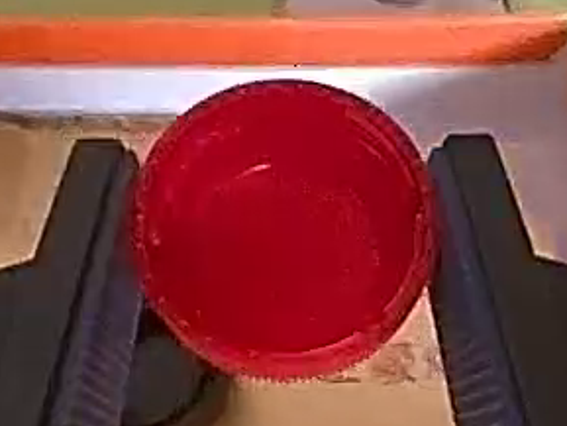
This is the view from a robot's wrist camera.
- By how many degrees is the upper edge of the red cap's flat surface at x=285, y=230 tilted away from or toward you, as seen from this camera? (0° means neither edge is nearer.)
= away by 1°
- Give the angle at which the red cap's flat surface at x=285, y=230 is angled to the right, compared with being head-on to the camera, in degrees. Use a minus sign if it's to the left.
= -12
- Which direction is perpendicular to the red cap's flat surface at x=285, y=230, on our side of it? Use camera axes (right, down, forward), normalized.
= x=-0.21, y=-0.04, z=-0.98
